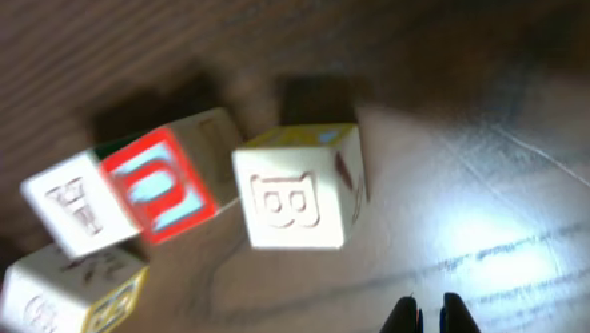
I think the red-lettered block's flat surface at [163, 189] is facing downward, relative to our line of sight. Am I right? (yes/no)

yes

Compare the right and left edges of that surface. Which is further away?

the left edge

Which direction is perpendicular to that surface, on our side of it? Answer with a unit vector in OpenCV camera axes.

(-0.40, 0.29, -0.87)

